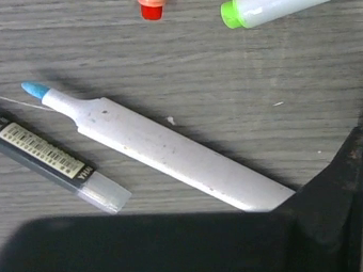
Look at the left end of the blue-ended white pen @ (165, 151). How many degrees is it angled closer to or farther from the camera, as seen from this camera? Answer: Farther from the camera by 6°.
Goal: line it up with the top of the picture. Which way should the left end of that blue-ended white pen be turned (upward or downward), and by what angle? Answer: Turn it downward by 26°.
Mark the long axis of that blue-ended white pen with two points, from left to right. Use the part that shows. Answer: (24, 81) and (284, 209)
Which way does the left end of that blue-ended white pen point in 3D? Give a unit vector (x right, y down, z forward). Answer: [-0.87, -0.49, 0.09]
